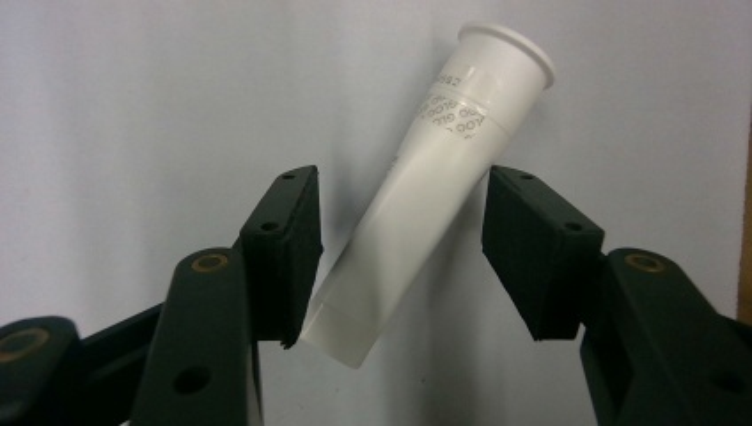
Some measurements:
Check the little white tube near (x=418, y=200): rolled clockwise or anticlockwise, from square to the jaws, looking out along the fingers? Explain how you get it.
Ends: upper (x=518, y=34); lower (x=325, y=353)
Axis, lower to upper (right, down, forward): x=0.50, y=-0.85, z=-0.15
Fingers: x=0.00, y=-0.30, z=0.95
Result: Clockwise

